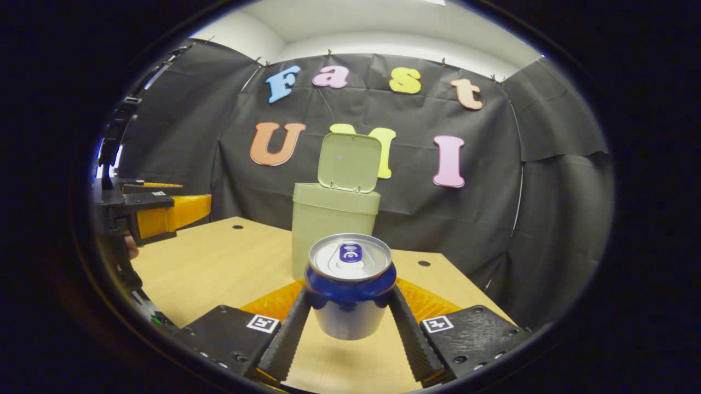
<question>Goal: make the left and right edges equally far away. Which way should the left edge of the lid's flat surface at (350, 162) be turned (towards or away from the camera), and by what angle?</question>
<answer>turn it towards the camera by 4 deg</answer>
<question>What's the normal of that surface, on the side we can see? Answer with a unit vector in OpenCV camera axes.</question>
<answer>(-0.06, 0.16, -0.99)</answer>
